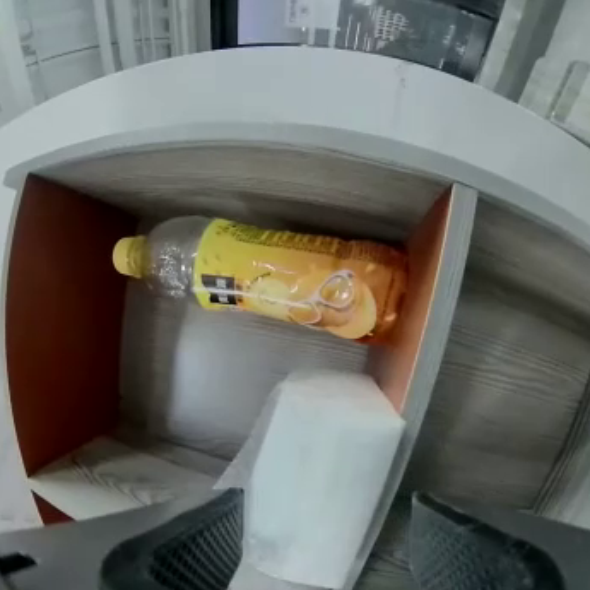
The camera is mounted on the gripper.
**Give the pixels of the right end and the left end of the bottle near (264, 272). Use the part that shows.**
(400, 306) and (113, 249)

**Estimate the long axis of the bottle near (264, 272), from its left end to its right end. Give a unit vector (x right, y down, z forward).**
(0.96, 0.22, -0.20)

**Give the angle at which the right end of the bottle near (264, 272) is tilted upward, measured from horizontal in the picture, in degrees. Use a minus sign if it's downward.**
-11

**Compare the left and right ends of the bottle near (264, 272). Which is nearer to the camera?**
Right

